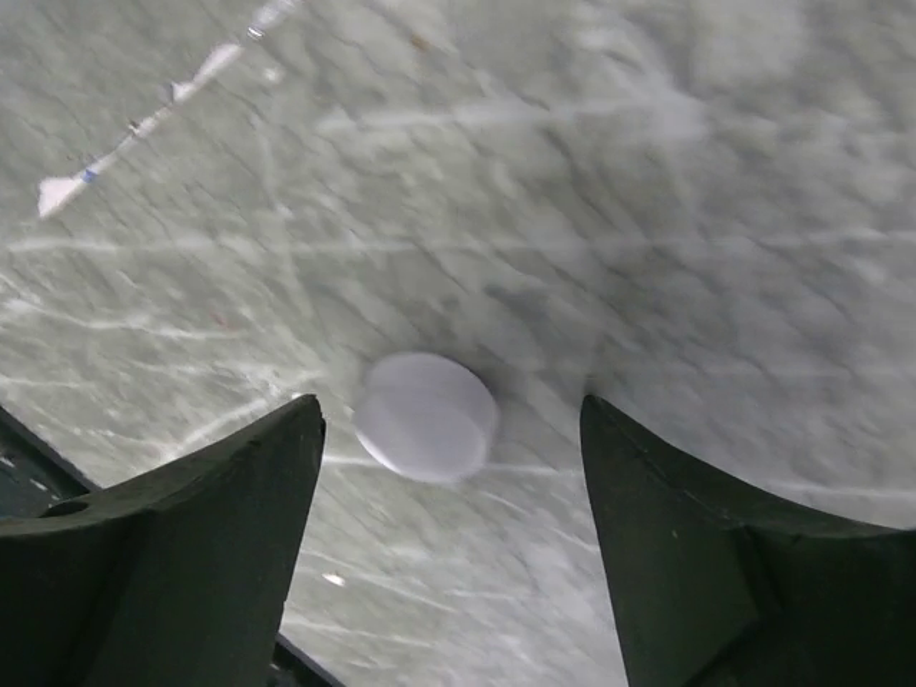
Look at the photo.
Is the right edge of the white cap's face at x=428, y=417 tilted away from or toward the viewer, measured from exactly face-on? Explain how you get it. Normal (right, down, forward): (-0.23, 0.55, -0.80)
Result: Toward the viewer.
